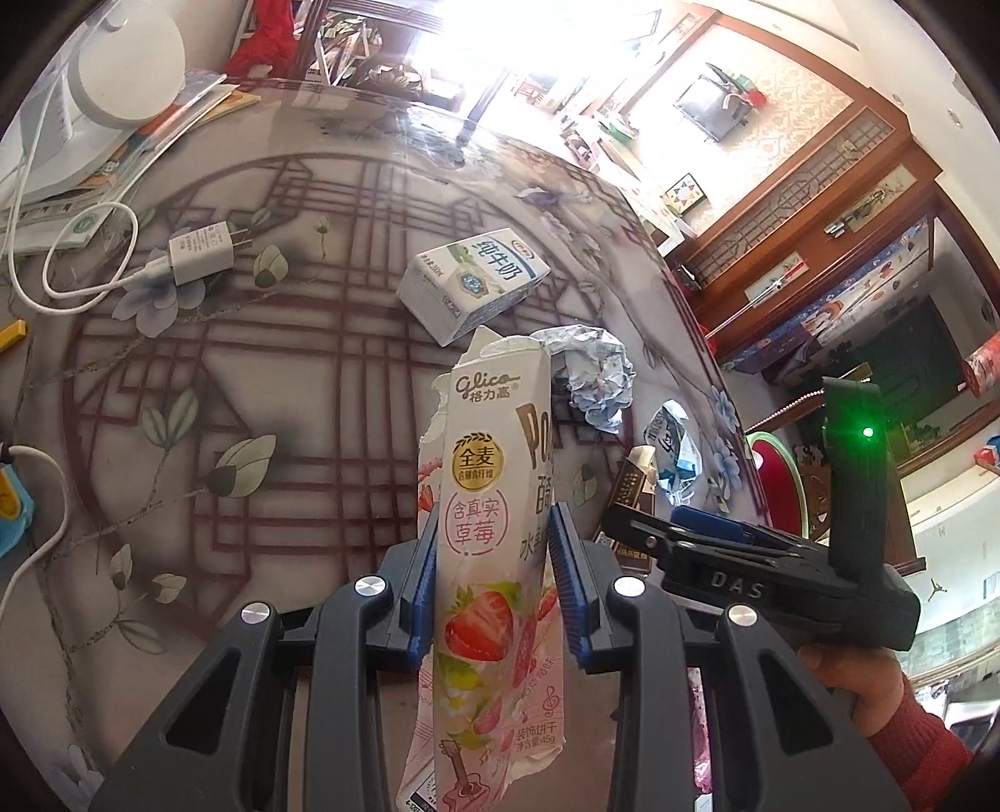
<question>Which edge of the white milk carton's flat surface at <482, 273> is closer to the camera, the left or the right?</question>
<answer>the left edge</answer>
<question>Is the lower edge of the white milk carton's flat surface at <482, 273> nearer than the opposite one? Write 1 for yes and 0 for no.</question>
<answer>1</answer>
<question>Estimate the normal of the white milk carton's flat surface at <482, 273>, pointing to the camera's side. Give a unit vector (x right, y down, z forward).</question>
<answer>(0.51, -0.44, -0.74)</answer>
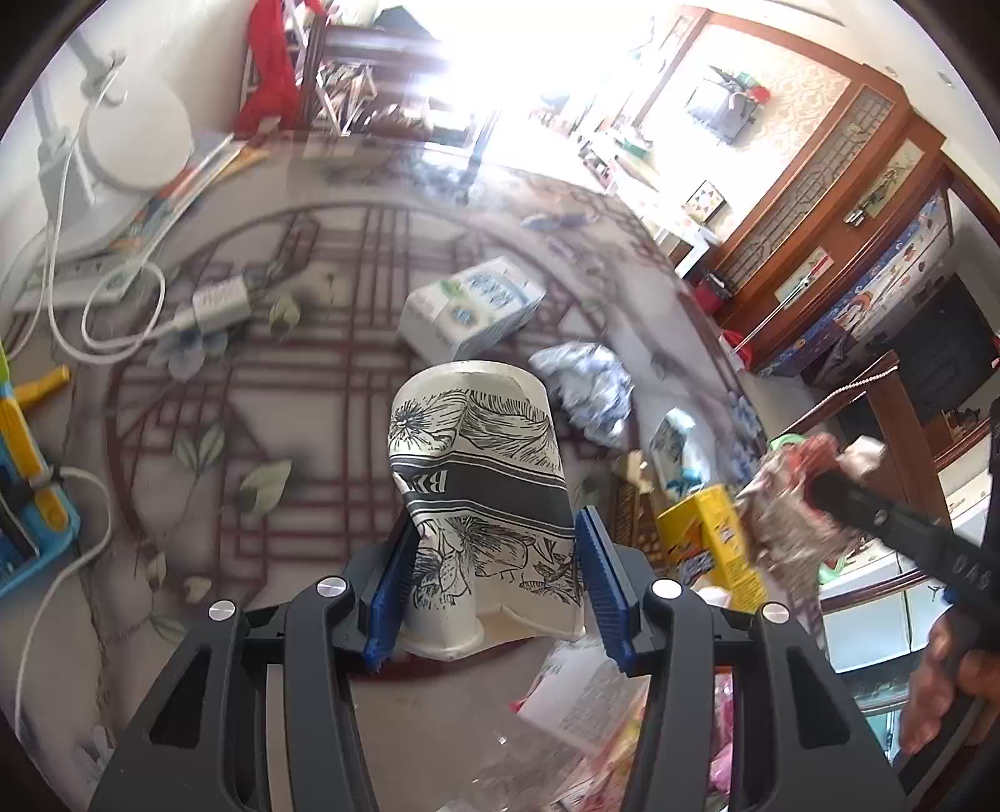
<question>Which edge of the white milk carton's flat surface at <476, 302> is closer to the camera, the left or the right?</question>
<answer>the left edge</answer>
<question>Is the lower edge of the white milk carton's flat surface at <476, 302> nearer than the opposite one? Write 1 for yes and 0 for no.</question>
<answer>1</answer>
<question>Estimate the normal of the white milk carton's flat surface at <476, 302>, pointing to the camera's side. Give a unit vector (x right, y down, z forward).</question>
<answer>(0.39, -0.51, -0.76)</answer>
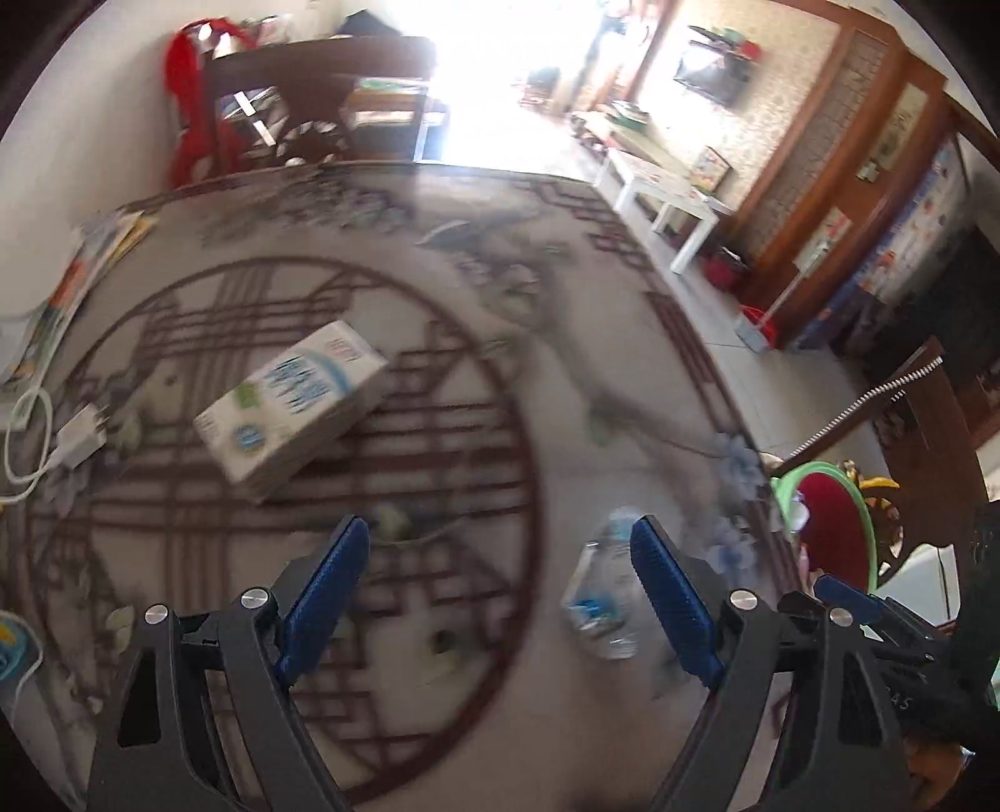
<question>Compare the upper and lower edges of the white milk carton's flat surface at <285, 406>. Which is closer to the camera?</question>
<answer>the lower edge</answer>
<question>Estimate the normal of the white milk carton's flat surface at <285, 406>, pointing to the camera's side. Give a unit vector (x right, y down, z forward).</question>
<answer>(0.27, -0.52, -0.81)</answer>
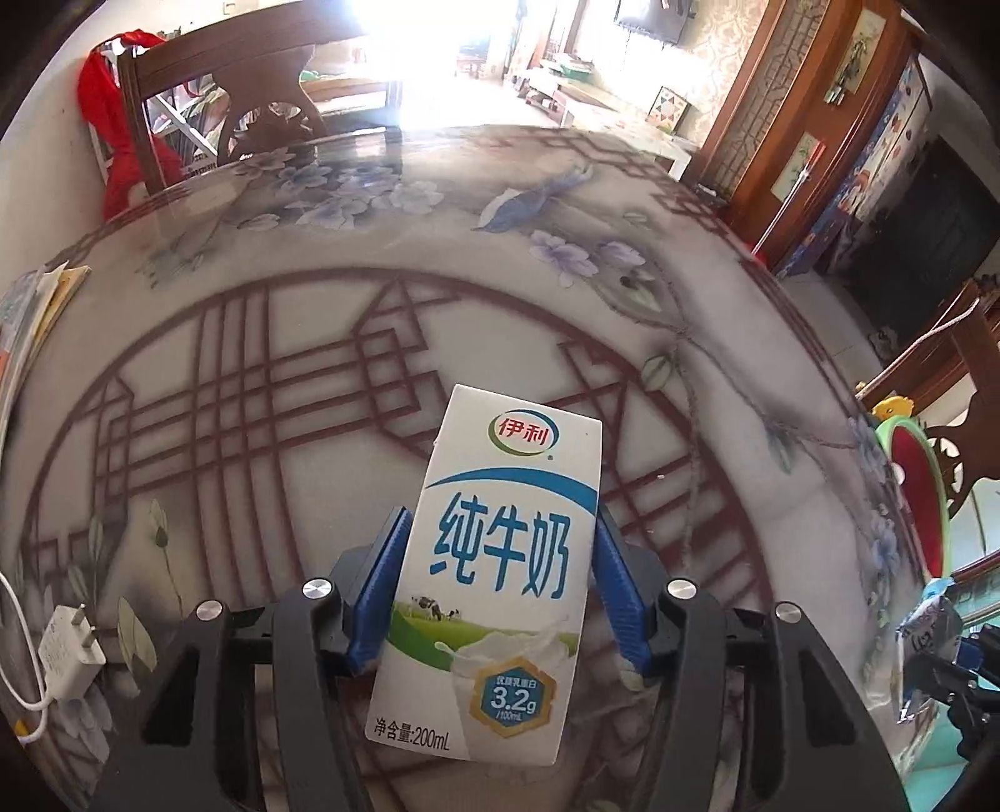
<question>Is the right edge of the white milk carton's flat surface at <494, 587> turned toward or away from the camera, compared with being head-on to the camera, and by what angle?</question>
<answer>away from the camera by 7 deg</answer>
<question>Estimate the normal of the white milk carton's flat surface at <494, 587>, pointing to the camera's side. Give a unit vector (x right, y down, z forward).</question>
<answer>(0.13, -0.55, -0.82)</answer>
